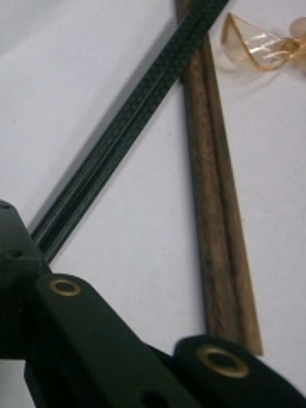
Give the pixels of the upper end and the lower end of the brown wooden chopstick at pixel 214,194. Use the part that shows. 192,44 and 237,352
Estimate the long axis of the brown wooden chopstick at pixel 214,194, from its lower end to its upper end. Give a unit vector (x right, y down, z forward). x=-0.05, y=-0.89, z=0.46
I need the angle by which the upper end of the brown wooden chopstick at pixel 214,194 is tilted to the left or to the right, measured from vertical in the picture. to the left by 8 degrees
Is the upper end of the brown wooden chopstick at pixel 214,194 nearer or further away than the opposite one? further away
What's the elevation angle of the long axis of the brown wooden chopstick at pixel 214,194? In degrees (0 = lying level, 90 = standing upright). 1 degree
